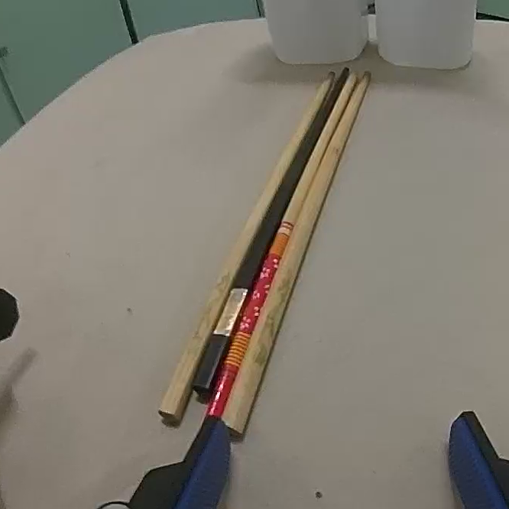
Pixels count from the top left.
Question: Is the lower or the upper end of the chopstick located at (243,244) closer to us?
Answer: the lower end

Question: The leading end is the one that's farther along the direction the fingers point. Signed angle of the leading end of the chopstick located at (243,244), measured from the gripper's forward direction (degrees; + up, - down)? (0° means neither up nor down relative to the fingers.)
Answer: 36

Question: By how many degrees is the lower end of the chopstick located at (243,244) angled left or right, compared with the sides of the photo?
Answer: left by 26°

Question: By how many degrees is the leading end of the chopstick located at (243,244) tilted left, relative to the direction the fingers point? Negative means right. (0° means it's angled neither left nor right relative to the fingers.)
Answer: -15

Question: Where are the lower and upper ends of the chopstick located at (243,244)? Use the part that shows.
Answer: (164,421) and (334,73)

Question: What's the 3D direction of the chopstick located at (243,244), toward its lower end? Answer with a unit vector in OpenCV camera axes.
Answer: x=-0.32, y=0.70, z=-0.64

